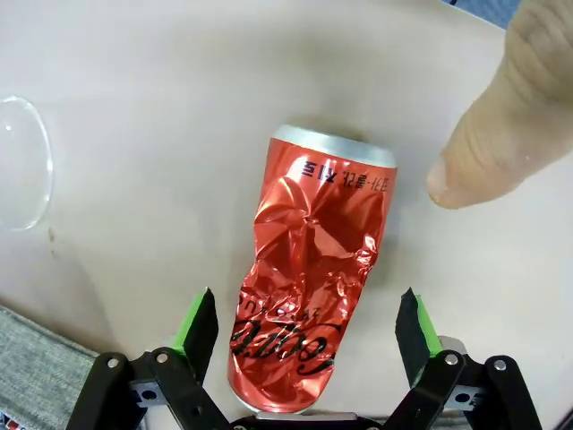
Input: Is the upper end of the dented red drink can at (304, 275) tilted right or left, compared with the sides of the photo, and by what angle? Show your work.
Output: Ends: upper (341, 136); lower (264, 412)
Result: right by 16°
